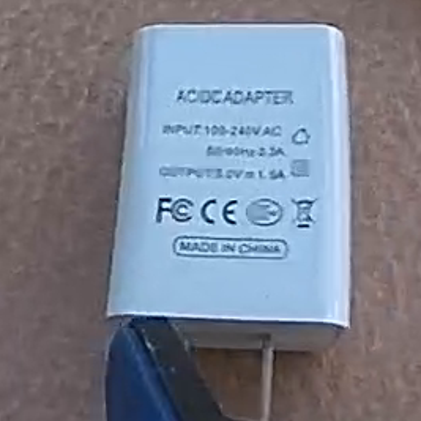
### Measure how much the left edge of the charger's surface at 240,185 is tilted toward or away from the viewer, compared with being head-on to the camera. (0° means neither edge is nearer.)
0 deg.

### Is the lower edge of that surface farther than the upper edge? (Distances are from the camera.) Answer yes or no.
No.

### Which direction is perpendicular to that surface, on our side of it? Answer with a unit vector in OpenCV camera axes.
x=-0.02, y=-0.31, z=-0.95

